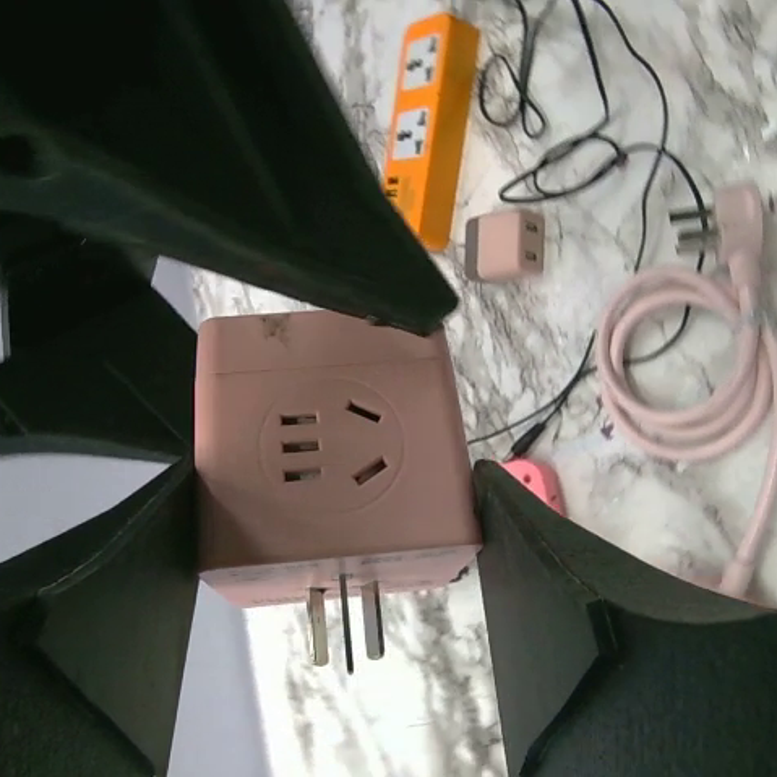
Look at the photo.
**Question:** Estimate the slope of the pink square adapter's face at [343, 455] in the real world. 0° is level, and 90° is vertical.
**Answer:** 56 degrees

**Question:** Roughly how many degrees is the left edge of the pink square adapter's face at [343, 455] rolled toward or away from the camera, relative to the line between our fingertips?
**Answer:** 1 degree toward

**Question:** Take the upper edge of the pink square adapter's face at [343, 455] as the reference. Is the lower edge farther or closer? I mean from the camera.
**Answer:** closer

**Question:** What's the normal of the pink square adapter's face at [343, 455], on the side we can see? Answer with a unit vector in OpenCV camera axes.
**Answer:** x=0.04, y=-0.39, z=-0.92

